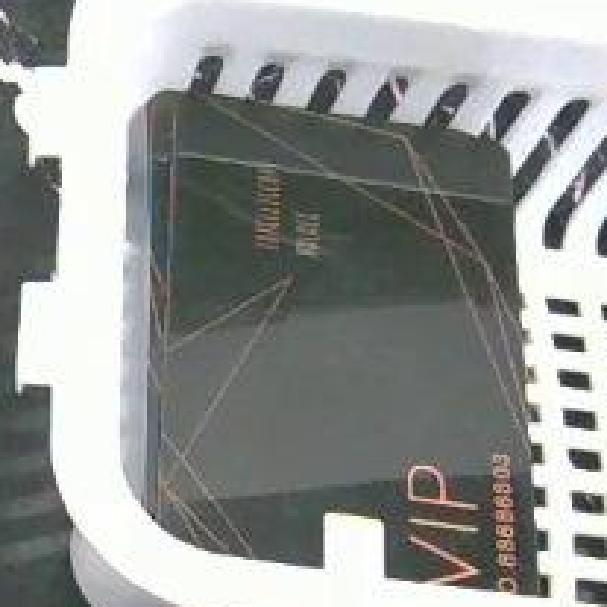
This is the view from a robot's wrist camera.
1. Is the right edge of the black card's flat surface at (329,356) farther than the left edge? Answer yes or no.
Yes.
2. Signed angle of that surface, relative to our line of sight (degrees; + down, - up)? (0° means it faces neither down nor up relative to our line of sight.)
-34
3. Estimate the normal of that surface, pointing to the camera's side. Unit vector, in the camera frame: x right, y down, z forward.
(0.35, -0.55, -0.76)
